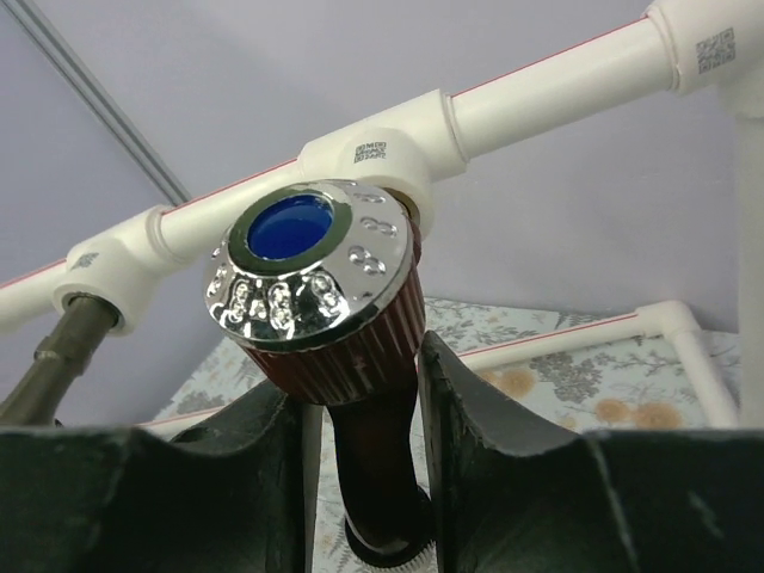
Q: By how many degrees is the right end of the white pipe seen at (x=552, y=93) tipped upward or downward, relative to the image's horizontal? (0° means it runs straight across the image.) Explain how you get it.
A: Ends: right (x=667, y=44); left (x=456, y=133)
Result: Up by 23°
